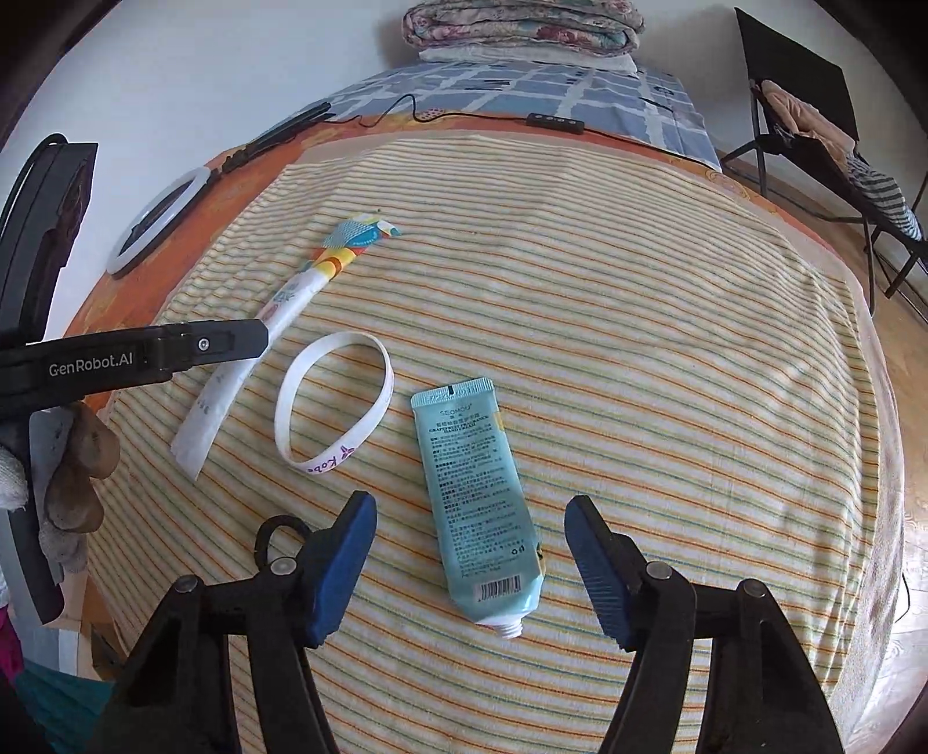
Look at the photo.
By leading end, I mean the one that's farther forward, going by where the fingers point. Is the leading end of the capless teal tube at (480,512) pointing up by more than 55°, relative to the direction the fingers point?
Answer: nope
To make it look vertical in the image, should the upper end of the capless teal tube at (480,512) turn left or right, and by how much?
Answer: turn it right by 12°
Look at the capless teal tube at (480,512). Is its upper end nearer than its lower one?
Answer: nope
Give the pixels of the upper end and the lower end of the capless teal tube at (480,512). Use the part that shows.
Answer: (452,383) and (508,639)
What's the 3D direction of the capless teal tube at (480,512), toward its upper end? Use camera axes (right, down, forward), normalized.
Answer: [-0.18, -0.78, 0.60]
